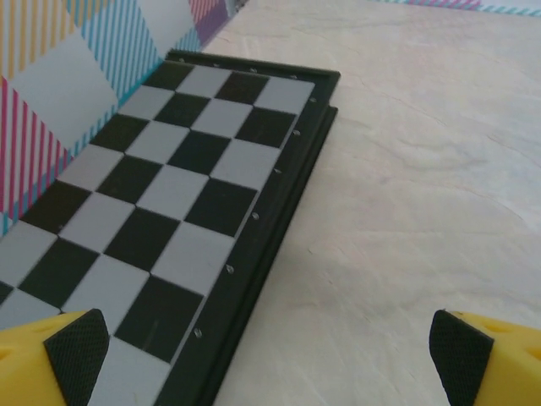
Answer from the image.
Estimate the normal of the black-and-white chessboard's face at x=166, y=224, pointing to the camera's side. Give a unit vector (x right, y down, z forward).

(-0.10, -0.56, -0.82)

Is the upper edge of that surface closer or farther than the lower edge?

farther

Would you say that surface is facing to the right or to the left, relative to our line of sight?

to the left

